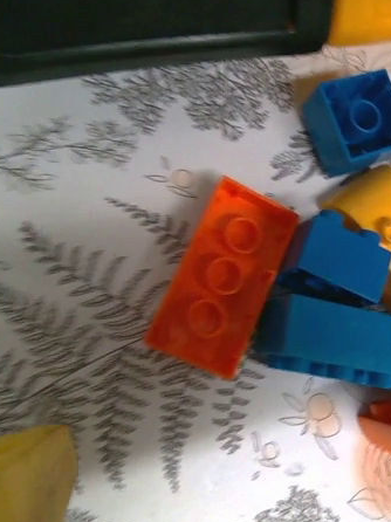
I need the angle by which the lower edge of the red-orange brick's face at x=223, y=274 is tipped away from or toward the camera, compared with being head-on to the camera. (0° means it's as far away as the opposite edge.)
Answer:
Toward the camera by 12 deg.
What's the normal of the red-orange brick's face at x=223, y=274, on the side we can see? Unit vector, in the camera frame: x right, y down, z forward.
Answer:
x=0.10, y=-0.23, z=-0.97
